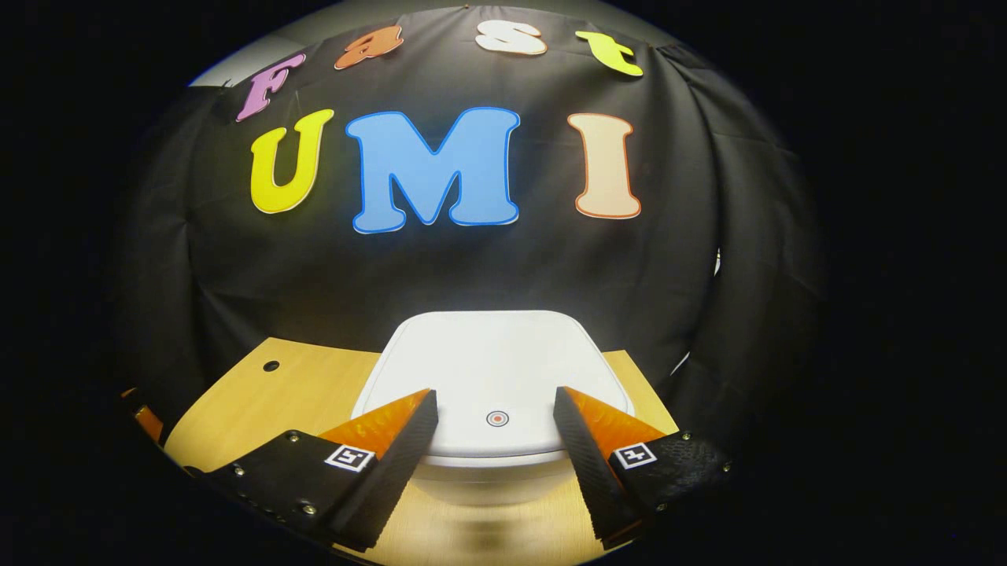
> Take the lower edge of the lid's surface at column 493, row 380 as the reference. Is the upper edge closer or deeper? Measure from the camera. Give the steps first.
Normal (right, down, forward): (0.04, -0.93, -0.37)
Result: Deeper
